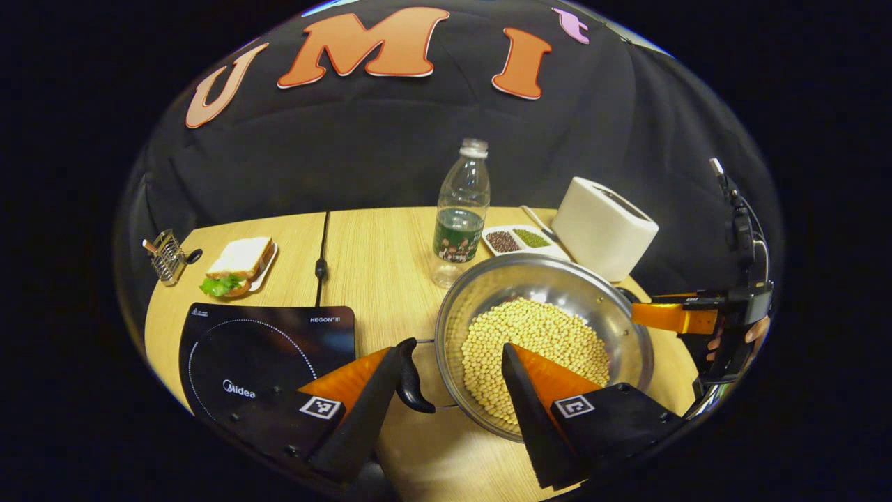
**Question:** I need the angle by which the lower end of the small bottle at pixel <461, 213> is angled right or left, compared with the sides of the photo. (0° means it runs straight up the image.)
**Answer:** left by 12°

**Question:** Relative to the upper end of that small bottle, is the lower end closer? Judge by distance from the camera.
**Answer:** no

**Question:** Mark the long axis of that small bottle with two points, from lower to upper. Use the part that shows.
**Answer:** <445, 287> and <476, 139>

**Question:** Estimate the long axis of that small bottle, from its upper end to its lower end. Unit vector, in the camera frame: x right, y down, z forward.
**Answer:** x=-0.14, y=0.86, z=0.49

